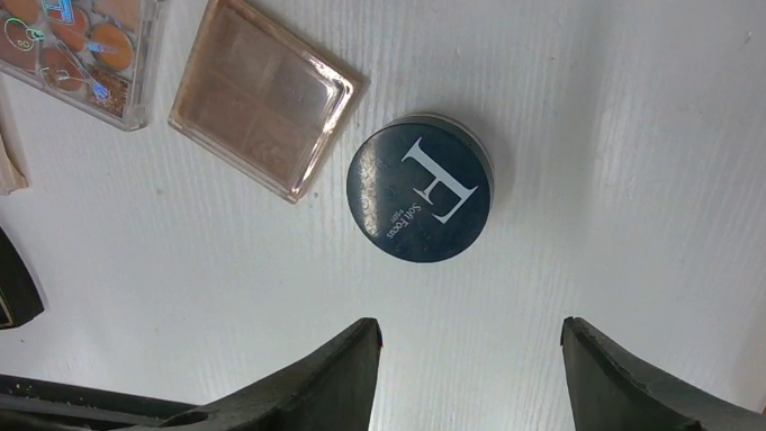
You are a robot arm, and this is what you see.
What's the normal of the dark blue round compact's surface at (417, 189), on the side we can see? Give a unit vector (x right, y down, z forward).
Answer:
(-0.27, 0.34, -0.90)
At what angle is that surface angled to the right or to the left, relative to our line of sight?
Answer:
Left by 13°
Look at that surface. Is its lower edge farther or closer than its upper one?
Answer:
Farther
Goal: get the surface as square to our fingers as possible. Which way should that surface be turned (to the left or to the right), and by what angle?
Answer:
Turn it right by 7°
